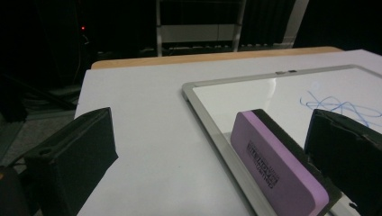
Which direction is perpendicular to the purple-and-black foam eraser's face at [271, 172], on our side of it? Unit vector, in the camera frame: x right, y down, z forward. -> (-0.94, 0.10, -0.33)
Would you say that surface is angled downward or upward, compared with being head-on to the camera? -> Down
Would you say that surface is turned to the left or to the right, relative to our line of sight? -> Left
